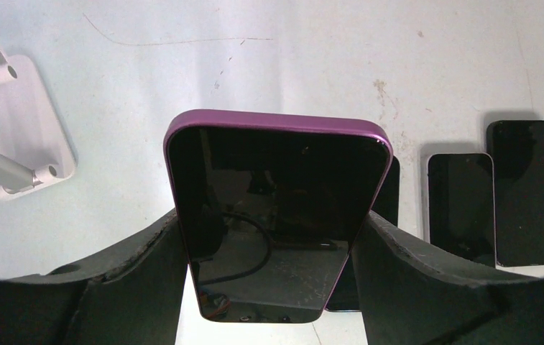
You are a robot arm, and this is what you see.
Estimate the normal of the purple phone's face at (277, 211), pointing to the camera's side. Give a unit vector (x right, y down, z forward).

[0.01, 0.64, -0.77]

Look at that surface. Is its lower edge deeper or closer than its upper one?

deeper

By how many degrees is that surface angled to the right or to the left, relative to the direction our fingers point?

1 degree right

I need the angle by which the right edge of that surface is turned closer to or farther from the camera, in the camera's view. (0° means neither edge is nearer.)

2 degrees farther

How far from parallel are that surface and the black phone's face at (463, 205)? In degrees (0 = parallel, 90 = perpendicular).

42 degrees

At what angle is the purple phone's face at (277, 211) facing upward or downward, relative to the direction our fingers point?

11 degrees up

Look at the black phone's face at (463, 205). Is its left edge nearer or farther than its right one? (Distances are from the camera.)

nearer

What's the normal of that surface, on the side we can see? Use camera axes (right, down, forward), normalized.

[0.11, -0.03, -0.99]

